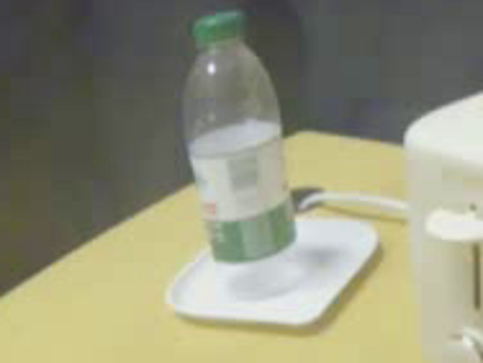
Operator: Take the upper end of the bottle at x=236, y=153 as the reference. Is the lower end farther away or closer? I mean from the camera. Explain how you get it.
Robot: Ends: lower x=269, y=295; upper x=215, y=13
Axis, upper to lower (right, down, forward): [0.22, 0.94, 0.26]
Result: farther away
